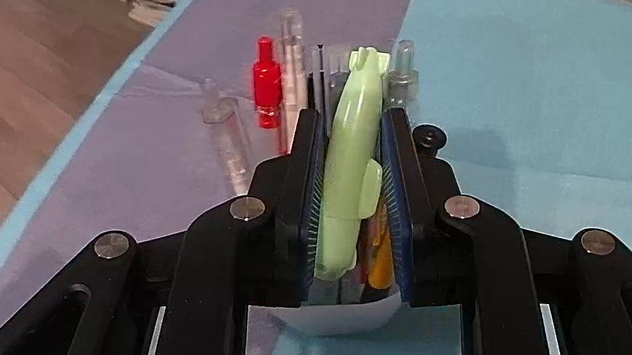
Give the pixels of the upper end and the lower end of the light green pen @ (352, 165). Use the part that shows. (370, 47) and (332, 281)
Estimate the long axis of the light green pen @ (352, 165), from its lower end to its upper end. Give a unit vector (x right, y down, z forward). [0.17, -0.98, -0.05]
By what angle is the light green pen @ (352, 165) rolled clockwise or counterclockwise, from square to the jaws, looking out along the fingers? 11° clockwise.
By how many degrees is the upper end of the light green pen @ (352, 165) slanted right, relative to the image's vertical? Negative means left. 9
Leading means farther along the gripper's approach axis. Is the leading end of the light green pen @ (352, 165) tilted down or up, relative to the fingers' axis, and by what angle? 56° up.
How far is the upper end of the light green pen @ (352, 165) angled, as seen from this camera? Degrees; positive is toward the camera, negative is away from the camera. 1
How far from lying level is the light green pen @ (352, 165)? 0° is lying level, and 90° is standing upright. 28°.
